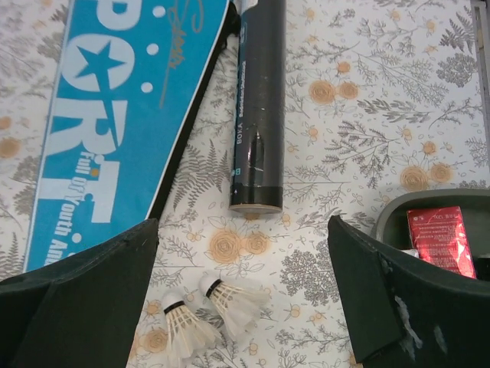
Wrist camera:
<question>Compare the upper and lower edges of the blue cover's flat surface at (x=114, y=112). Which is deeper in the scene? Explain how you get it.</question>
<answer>Normal (right, down, forward): [-0.02, -0.23, -0.97]
Result: Upper</answer>
